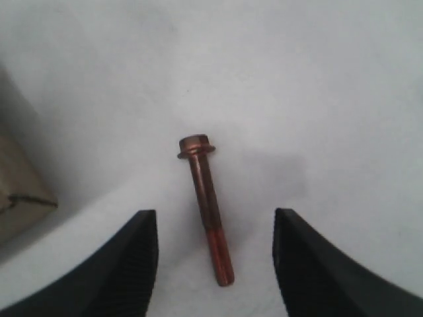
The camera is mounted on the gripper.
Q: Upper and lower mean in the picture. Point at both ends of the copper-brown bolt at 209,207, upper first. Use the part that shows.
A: 192,135 and 227,285
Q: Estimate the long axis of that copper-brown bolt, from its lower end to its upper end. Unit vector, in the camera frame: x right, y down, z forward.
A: x=-0.23, y=-0.97, z=0.07
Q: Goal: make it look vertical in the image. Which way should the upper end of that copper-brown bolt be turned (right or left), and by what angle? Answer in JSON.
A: {"turn": "right", "degrees": 13}
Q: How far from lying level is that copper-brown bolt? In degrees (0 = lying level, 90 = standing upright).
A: 2 degrees
